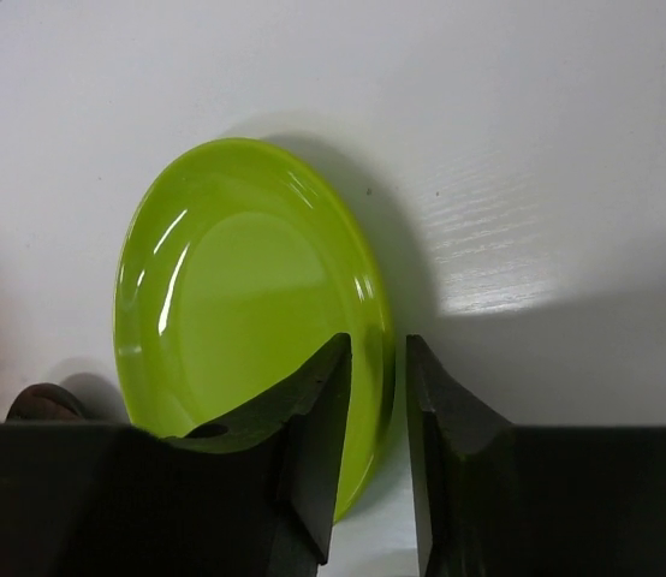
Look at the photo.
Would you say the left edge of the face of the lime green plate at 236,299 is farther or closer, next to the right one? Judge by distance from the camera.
Farther.

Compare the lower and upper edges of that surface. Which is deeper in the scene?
Lower.

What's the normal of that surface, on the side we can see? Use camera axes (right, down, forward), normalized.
[-0.63, 0.09, -0.77]

